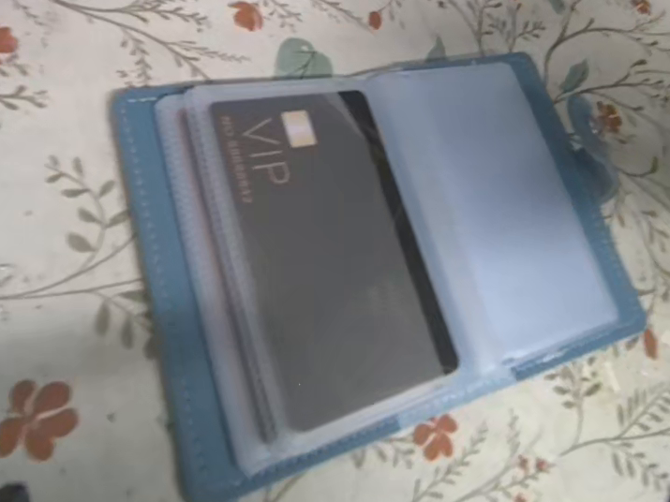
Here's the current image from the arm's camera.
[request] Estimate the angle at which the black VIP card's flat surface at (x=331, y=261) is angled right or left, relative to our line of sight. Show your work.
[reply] Normal (right, down, forward): [0.43, -0.32, -0.84]
Result: Right by 27 deg
